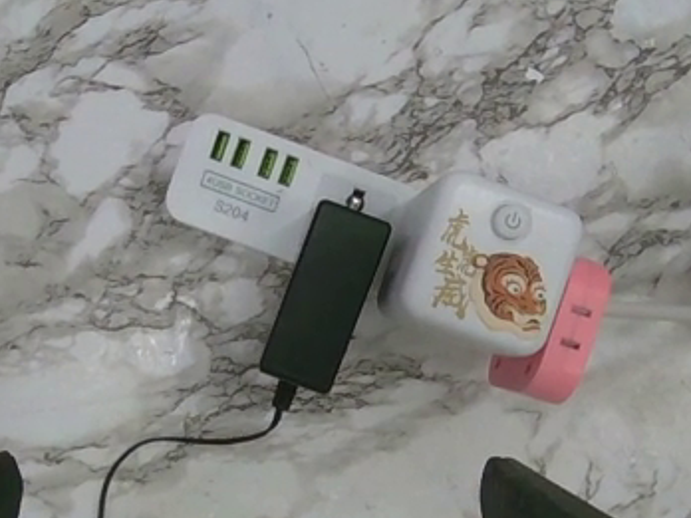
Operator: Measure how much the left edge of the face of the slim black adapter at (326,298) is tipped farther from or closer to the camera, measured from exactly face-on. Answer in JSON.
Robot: {"direction": "none", "degrees": 0}
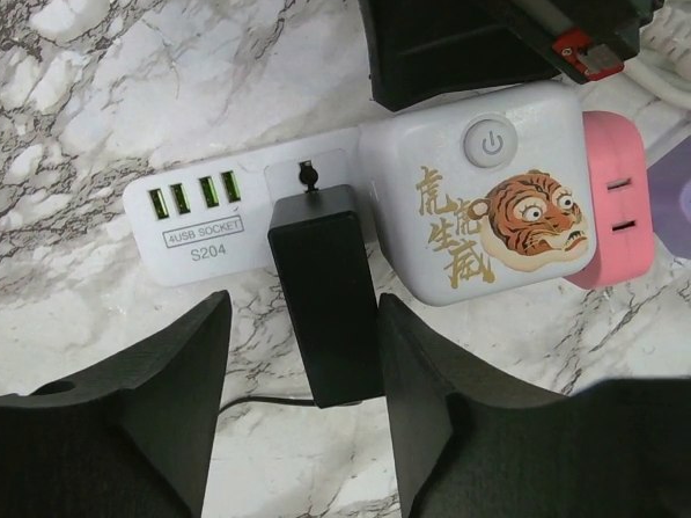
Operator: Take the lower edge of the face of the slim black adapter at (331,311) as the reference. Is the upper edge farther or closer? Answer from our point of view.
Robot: closer
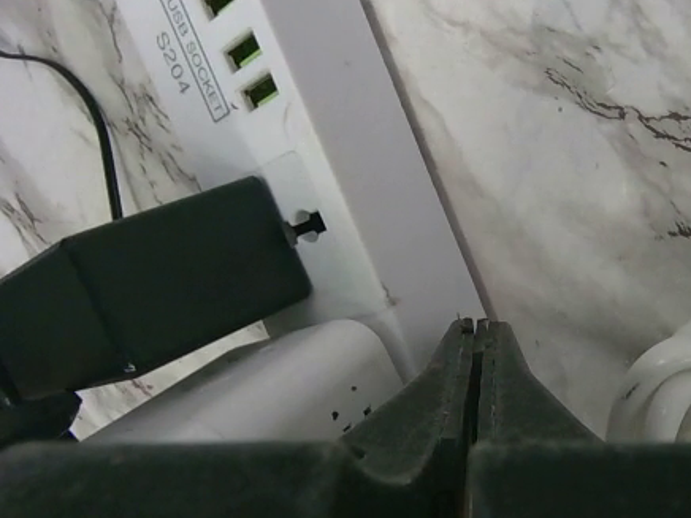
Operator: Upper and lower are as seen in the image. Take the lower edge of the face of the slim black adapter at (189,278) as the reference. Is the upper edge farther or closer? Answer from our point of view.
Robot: farther
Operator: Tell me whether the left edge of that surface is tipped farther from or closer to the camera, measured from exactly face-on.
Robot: closer
